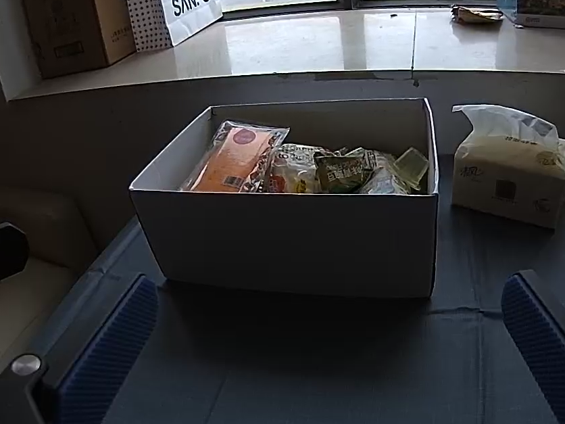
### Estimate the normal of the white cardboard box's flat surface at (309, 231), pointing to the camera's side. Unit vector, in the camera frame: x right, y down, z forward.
(-0.26, 0.59, -0.77)

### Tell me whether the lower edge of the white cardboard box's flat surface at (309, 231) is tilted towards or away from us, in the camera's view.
away from us

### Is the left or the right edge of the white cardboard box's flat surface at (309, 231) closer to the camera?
the right edge

